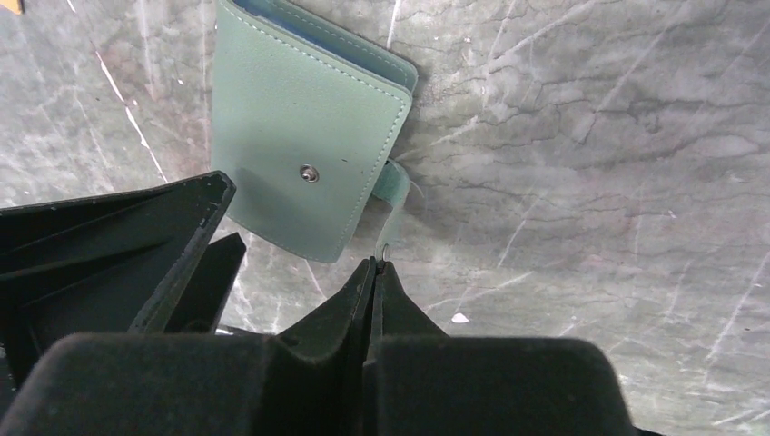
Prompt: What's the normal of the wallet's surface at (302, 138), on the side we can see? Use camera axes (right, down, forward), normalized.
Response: (-0.27, 0.62, -0.74)

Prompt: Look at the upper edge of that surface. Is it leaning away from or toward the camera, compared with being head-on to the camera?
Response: toward the camera

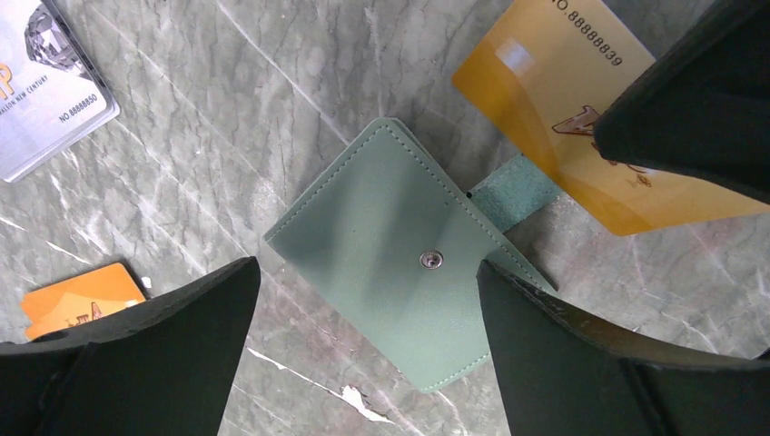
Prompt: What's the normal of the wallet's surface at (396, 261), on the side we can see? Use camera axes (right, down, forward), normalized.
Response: (-0.15, 0.40, -0.90)

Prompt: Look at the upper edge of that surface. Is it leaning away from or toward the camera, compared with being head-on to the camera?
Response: toward the camera

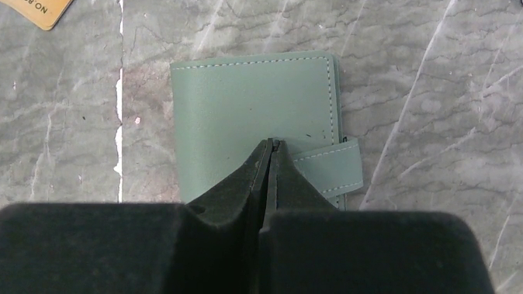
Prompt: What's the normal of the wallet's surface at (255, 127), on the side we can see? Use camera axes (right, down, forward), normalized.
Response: (-0.05, 0.21, -0.98)

